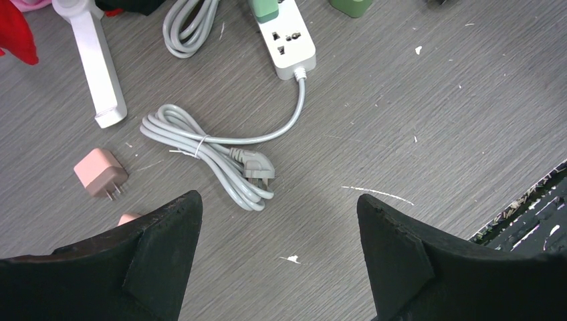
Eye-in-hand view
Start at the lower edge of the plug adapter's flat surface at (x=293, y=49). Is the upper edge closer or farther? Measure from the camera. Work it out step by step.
Normal (right, down, forward): (-0.11, -0.14, -0.98)
Result: Farther
